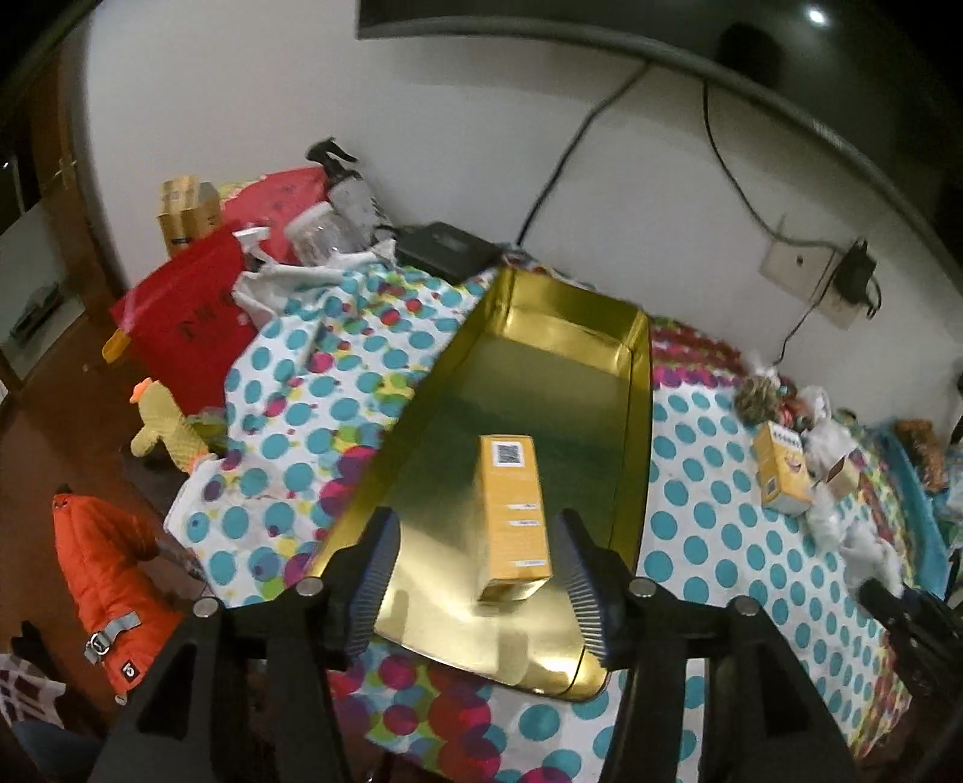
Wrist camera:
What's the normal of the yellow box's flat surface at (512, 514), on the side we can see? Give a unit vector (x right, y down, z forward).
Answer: (0.11, -0.67, -0.73)
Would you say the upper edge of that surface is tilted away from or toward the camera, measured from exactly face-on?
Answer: Away.
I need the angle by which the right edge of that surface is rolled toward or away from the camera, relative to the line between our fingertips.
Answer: Away by 5 deg.
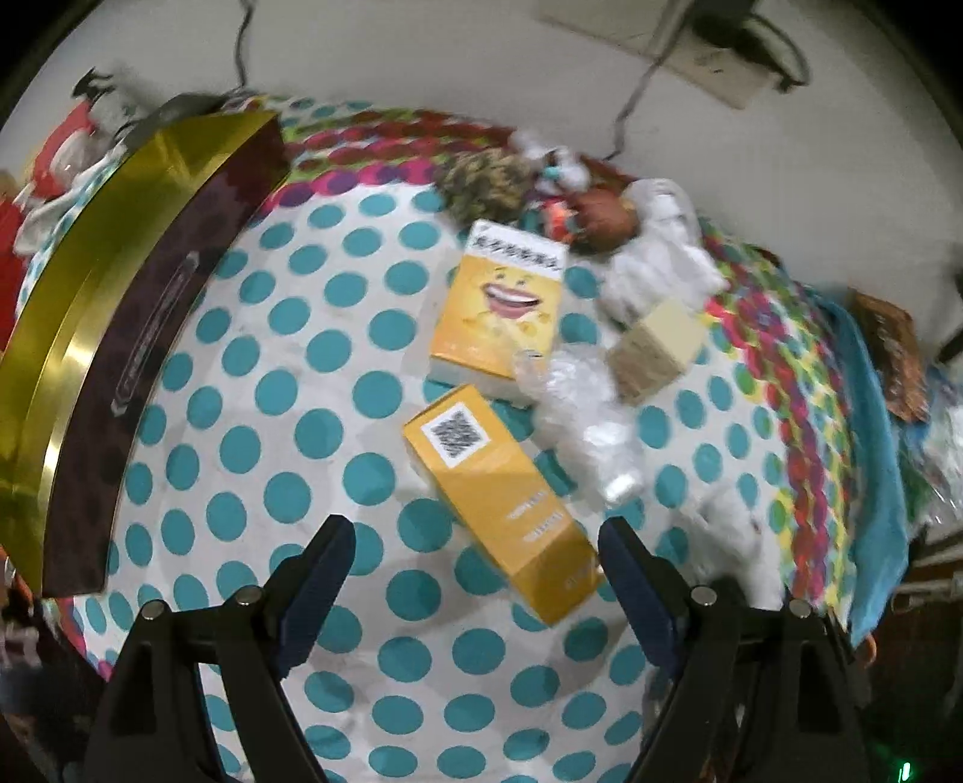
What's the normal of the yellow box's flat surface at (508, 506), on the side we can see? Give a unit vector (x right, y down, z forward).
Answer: (0.15, -0.35, -0.93)
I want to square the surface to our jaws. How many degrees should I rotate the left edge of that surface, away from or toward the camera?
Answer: Turn it away from the camera by 7 deg.
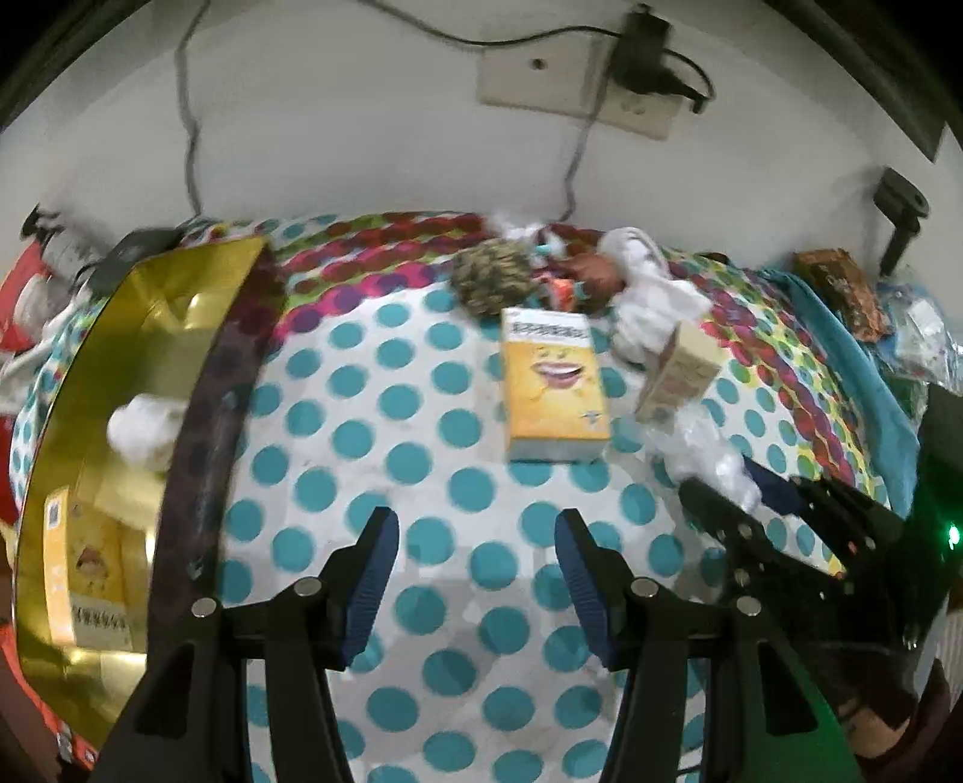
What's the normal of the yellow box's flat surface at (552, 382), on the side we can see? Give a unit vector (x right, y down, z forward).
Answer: (0.09, -0.55, -0.83)
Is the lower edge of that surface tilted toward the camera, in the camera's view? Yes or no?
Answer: Yes.
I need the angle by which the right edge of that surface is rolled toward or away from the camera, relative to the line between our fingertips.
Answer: Away by 3 deg.
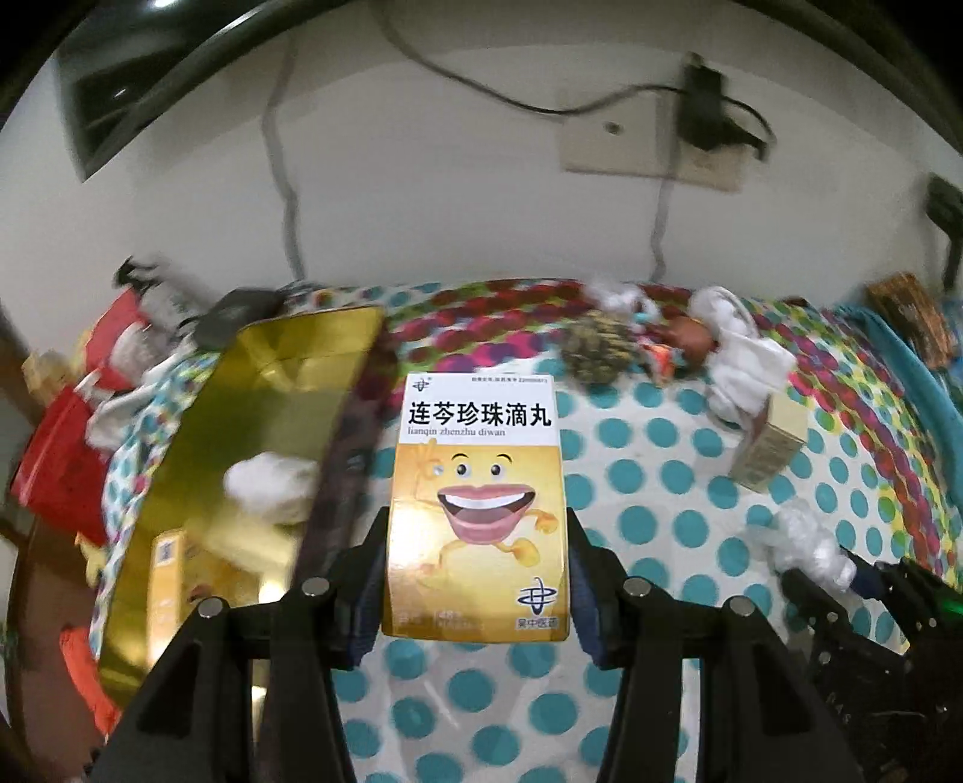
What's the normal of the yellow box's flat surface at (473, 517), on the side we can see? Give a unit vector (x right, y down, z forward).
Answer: (-0.02, -0.53, -0.85)
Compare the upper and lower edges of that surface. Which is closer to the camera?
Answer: Lower.
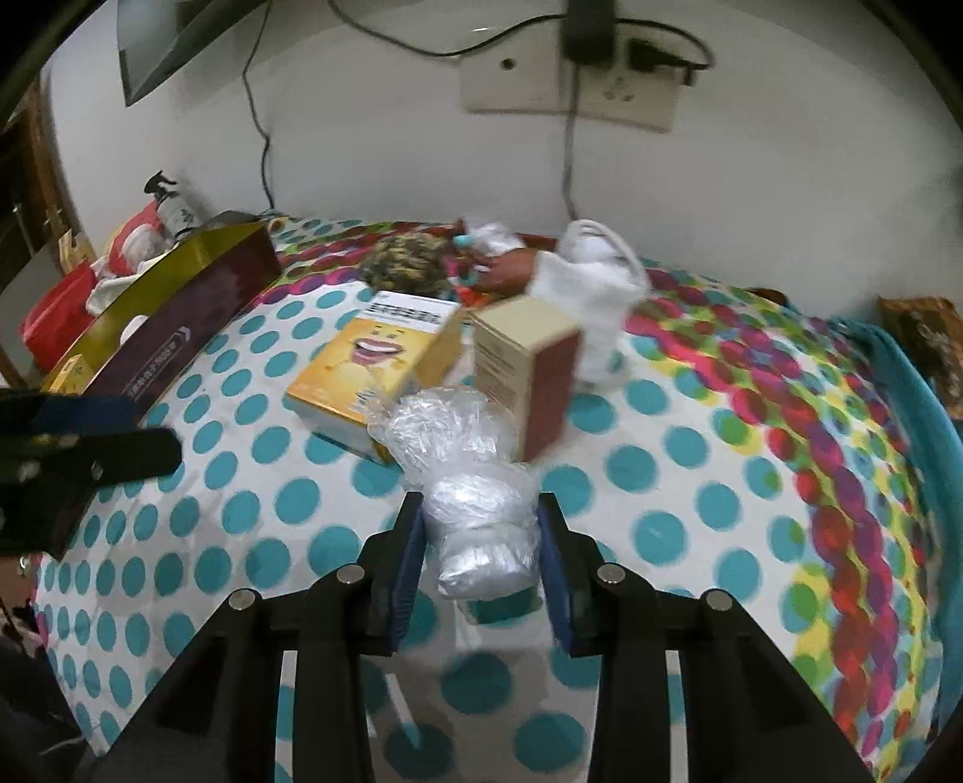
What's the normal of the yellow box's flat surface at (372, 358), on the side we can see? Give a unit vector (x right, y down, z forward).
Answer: (-0.05, -0.67, -0.74)
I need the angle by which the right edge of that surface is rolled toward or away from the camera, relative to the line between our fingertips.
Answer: Toward by 3 deg.
